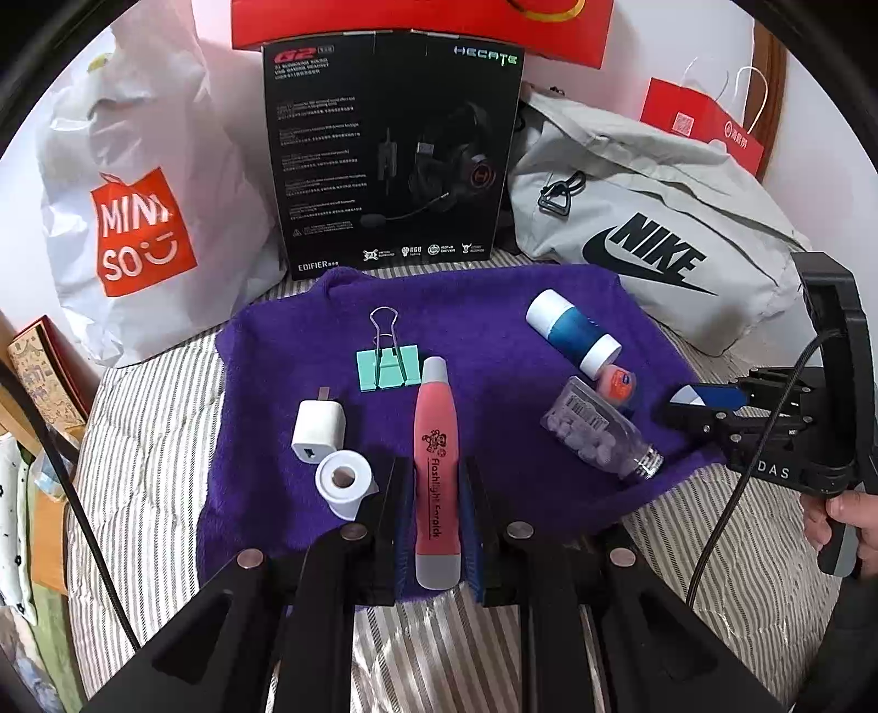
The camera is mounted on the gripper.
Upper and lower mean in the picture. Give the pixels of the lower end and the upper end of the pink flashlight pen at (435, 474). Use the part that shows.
(439, 590) and (432, 357)
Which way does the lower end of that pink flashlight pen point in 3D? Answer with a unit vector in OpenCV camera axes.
x=0.03, y=0.91, z=-0.40
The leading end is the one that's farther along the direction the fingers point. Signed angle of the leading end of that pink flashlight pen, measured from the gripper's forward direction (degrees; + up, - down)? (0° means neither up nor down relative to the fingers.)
55
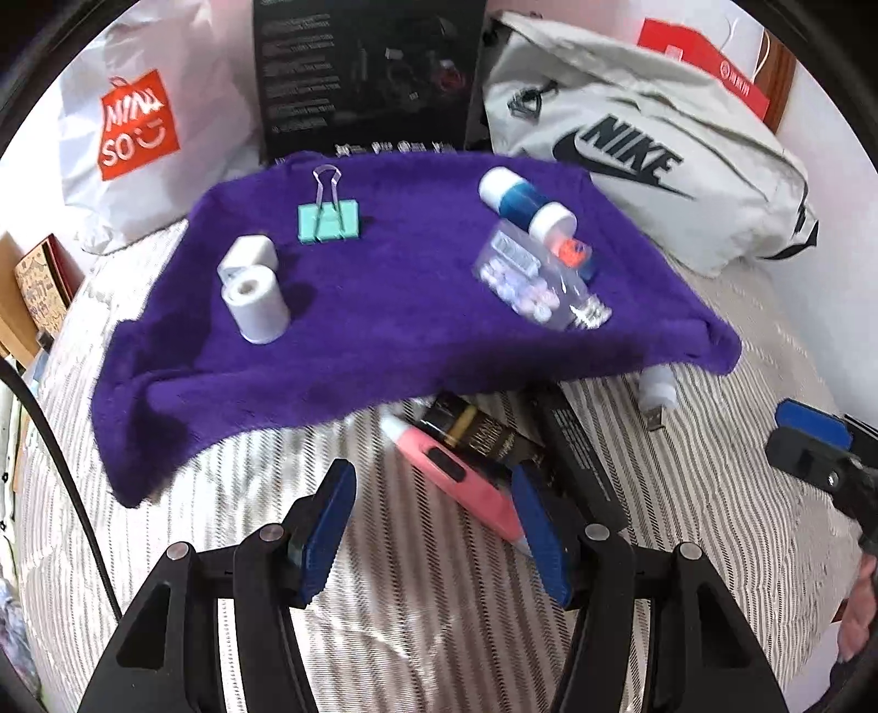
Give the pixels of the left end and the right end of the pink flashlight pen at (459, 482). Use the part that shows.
(384, 415) and (536, 547)
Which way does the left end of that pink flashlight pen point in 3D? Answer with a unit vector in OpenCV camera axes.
x=-0.74, y=-0.57, z=0.36
